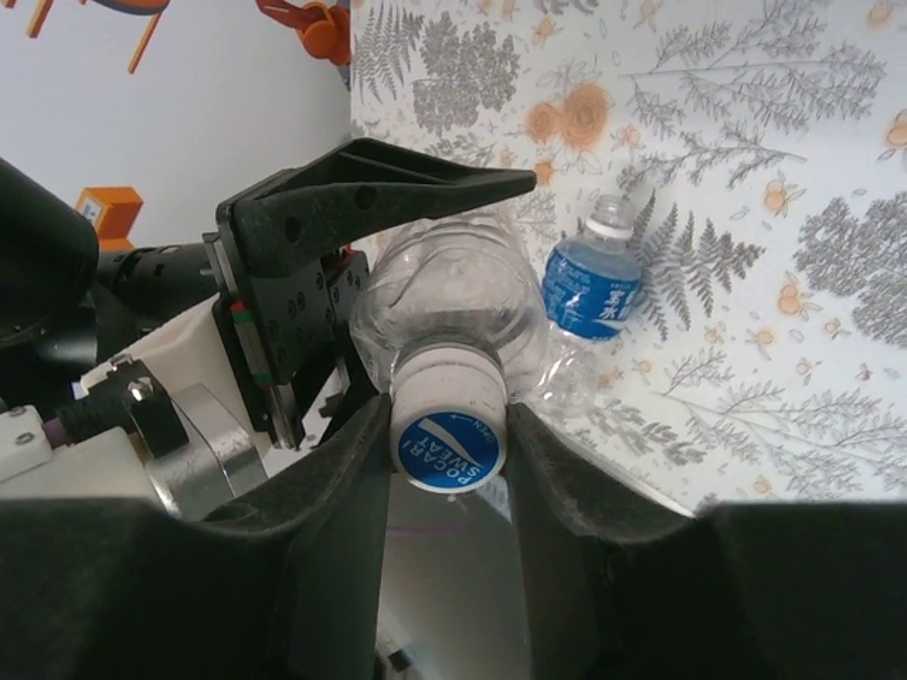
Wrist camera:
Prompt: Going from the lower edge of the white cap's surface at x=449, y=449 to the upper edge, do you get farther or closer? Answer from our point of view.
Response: Closer

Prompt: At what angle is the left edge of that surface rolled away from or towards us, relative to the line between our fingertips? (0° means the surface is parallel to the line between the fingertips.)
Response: Away by 1 degree

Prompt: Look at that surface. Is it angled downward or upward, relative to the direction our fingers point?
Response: Up

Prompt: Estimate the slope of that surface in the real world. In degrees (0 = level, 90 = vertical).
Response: 52 degrees

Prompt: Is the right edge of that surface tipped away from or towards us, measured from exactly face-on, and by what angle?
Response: Towards by 2 degrees

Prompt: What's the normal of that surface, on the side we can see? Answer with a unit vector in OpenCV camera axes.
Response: x=-0.02, y=0.43, z=-0.90

